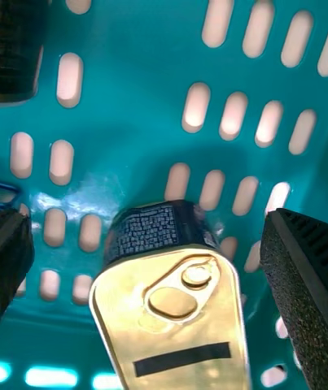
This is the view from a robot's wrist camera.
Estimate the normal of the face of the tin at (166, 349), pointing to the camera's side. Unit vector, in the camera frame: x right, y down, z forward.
x=0.06, y=0.39, z=-0.92
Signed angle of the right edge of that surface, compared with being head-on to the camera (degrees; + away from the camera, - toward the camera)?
6
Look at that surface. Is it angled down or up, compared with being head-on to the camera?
down
